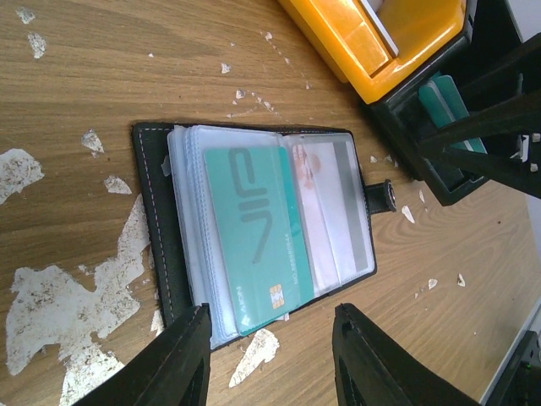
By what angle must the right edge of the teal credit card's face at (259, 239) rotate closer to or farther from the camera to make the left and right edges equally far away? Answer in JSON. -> {"turn": "closer", "degrees": 40}
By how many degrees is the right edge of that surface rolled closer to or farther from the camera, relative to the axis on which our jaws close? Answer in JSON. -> {"direction": "farther", "degrees": 43}
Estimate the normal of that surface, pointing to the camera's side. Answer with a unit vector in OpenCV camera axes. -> [0.67, -0.13, -0.73]
